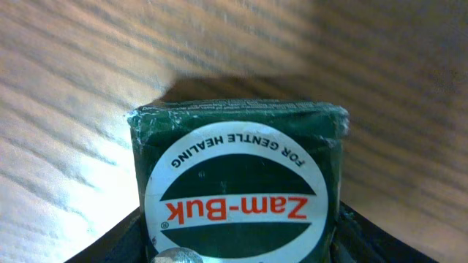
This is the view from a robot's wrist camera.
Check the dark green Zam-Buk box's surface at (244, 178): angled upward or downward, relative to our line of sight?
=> Downward.
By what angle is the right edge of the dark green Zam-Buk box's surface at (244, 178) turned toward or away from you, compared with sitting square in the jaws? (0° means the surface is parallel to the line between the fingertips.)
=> 2 deg away from me.
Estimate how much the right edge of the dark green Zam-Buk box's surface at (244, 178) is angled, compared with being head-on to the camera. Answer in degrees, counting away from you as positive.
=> 5
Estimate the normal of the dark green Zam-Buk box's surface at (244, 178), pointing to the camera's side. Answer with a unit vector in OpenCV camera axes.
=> x=0.04, y=0.12, z=-0.99
